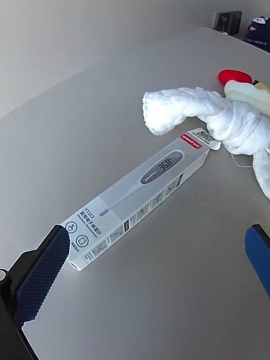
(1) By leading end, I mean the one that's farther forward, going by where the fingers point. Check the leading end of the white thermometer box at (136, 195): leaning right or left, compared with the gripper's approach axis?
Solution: right
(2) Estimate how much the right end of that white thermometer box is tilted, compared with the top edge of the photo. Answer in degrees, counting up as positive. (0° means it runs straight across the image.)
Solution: 40
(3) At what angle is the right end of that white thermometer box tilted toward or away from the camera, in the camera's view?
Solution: 24 degrees away from the camera
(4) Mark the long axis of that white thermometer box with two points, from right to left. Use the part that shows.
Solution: (209, 134) and (63, 256)
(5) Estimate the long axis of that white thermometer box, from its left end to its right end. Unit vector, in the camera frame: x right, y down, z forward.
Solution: x=0.73, y=-0.58, z=0.38
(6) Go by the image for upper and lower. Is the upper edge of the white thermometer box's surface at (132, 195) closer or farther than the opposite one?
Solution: farther
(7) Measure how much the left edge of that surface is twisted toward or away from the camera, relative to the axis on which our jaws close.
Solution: 4 degrees toward the camera
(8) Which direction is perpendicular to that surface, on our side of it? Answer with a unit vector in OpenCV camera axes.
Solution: x=0.00, y=-0.56, z=-0.83
